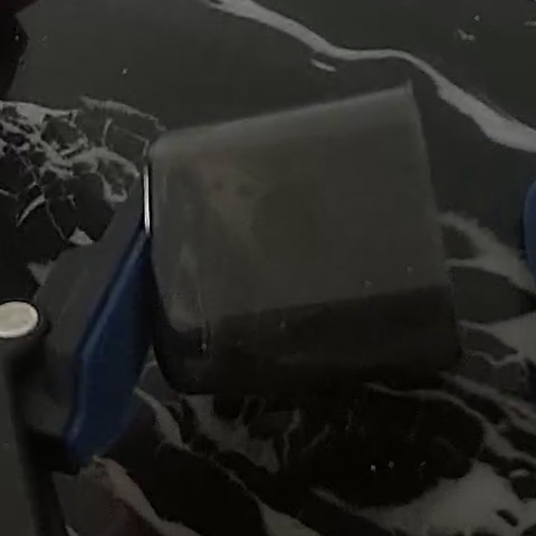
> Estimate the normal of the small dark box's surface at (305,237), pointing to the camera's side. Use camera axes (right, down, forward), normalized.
x=-0.17, y=-0.16, z=-0.97
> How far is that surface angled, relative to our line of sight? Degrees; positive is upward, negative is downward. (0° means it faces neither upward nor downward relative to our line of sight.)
12
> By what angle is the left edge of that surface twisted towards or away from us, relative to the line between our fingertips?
away by 4 degrees
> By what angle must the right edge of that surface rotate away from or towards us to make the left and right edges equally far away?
turn it away from us by 7 degrees
